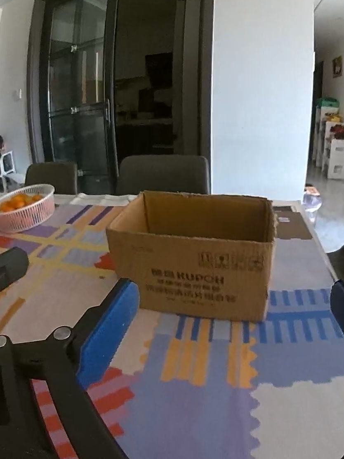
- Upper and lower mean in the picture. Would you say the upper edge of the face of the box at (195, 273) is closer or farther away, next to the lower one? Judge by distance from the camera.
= Closer.
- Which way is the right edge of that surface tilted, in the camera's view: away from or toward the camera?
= Toward.
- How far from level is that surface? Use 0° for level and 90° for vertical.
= 89°.
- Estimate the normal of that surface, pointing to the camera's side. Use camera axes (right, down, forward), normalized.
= [-0.31, 0.49, -0.81]
